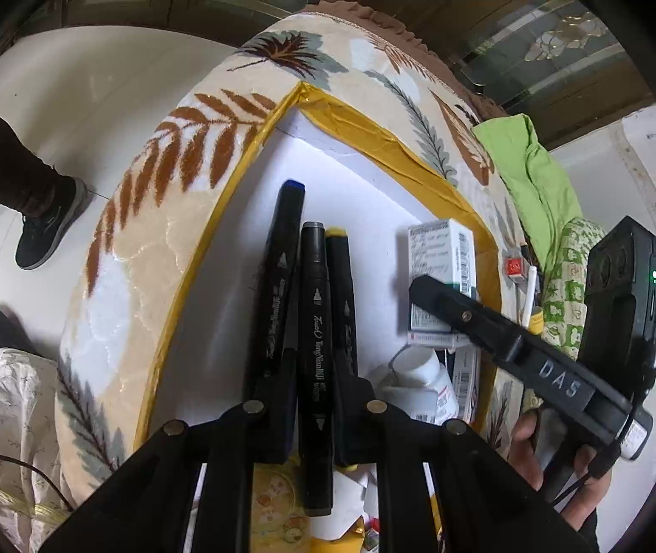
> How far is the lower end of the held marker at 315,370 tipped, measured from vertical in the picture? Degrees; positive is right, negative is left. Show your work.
Ends: lower 316,516; upper 314,221
Result: 0
